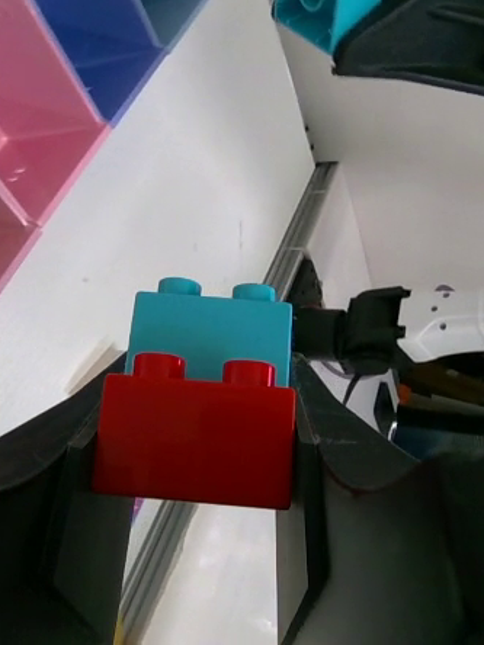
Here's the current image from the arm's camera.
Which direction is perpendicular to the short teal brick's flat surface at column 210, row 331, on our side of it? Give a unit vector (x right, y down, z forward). (0.02, -0.28, -0.96)
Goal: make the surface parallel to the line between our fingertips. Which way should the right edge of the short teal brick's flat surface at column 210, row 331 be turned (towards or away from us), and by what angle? 0°
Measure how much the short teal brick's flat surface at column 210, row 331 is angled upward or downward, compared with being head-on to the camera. upward by 15°
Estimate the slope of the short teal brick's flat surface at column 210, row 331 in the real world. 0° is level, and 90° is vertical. 63°
